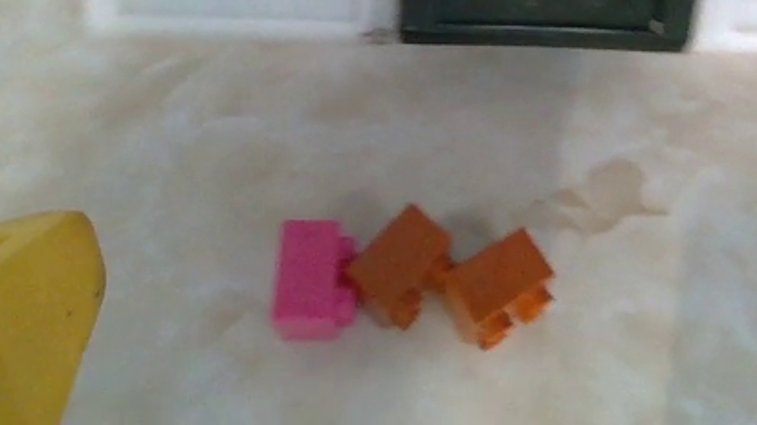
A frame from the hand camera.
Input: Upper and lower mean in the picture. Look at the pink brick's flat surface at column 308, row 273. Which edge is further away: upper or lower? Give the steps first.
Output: Normal (right, down, forward): [-0.02, -0.34, -0.94]
Result: The upper edge.
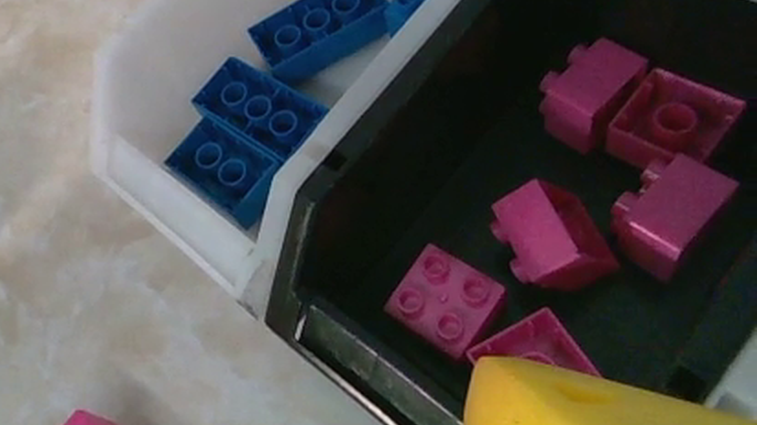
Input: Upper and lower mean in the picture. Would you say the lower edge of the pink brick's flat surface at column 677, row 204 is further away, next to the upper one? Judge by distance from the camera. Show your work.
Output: Normal (right, down, forward): [-0.19, -0.40, -0.90]
Result: No.
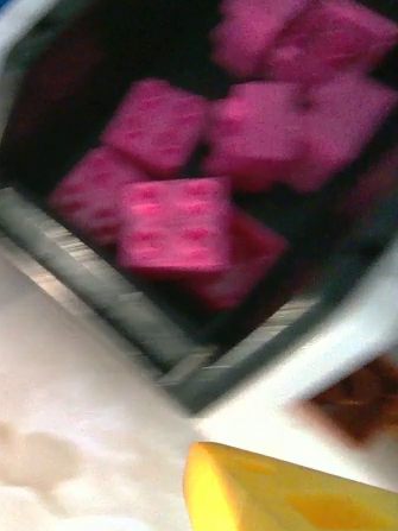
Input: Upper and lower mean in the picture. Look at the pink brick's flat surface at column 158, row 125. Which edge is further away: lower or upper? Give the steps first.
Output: Normal (right, down, forward): [0.19, -0.25, -0.95]
Result: The upper edge.
